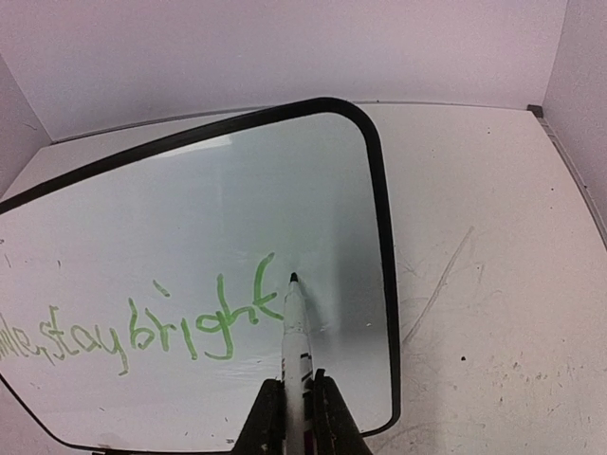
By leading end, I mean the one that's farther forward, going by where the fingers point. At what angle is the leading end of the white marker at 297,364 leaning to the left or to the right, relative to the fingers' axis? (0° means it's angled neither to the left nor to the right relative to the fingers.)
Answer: 1° to the left
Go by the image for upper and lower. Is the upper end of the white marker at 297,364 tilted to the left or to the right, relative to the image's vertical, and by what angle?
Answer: 1° to the left
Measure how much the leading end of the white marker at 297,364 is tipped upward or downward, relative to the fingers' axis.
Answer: 8° downward
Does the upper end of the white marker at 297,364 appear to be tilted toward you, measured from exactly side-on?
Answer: no
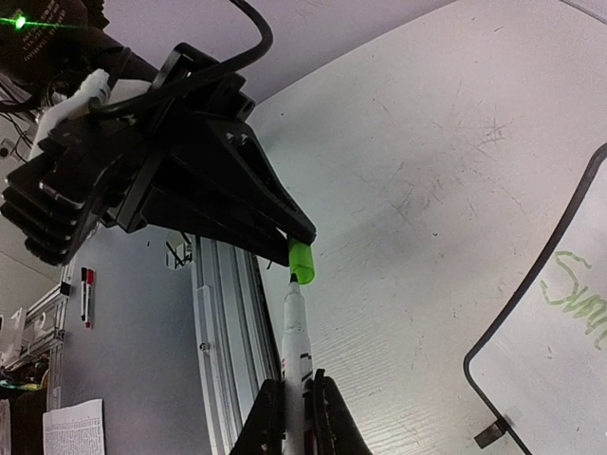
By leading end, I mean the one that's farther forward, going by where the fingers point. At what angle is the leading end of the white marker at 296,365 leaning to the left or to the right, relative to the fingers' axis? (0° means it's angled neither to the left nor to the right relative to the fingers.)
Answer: 0°
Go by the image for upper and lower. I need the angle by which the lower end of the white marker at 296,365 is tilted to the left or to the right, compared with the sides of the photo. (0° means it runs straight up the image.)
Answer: 1° to the right
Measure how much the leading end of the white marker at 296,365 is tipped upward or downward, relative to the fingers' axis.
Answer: 1° upward
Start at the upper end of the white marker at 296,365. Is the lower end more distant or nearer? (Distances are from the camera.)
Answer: nearer
